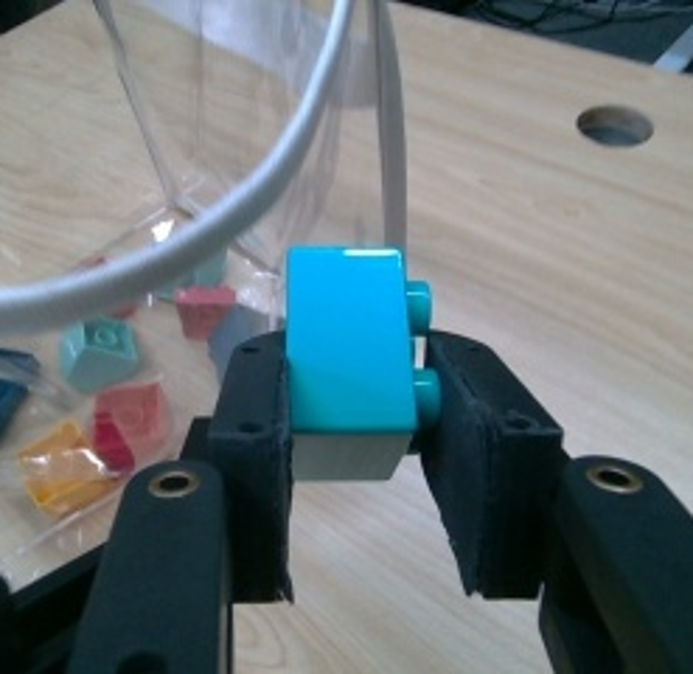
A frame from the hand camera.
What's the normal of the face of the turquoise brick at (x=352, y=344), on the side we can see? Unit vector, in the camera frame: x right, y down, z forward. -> x=0.05, y=-0.49, z=-0.87
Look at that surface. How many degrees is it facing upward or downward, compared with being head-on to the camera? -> Up by 29 deg
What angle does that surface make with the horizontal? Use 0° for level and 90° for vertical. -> 10 deg
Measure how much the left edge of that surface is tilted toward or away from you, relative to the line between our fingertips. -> Away by 1 deg
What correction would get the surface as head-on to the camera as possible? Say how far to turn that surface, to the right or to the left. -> Turn it left by 4 deg
